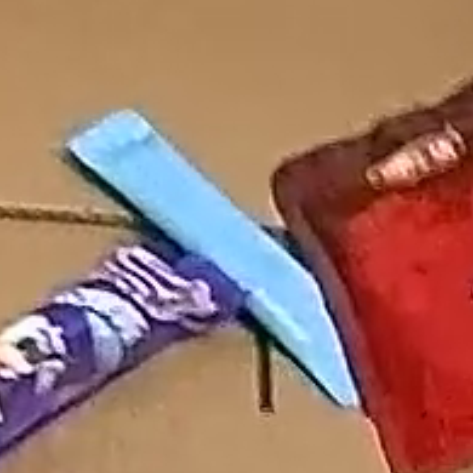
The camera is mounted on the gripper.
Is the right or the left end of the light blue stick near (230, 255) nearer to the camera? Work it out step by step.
Ends: left (88, 118); right (370, 393)
Axis, right to left (right, down, forward): (-0.66, -0.63, 0.42)
Result: The right end.
